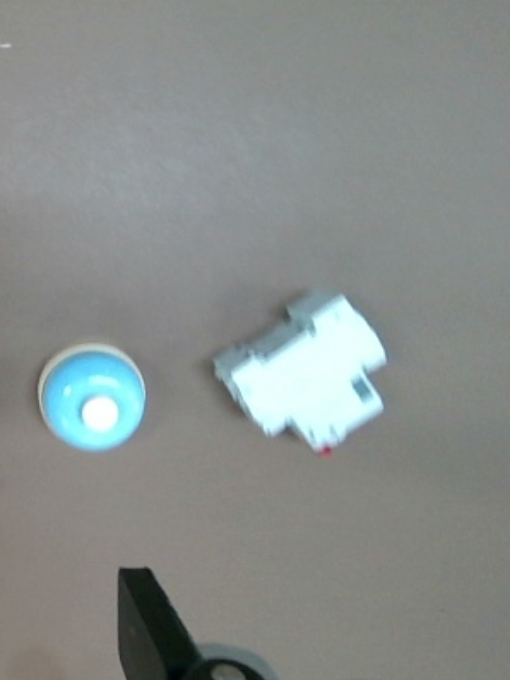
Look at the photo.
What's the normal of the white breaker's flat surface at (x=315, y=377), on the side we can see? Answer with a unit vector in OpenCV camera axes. (0.33, 0.16, -0.93)
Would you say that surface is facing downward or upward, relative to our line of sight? downward
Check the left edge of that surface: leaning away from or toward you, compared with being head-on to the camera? toward me
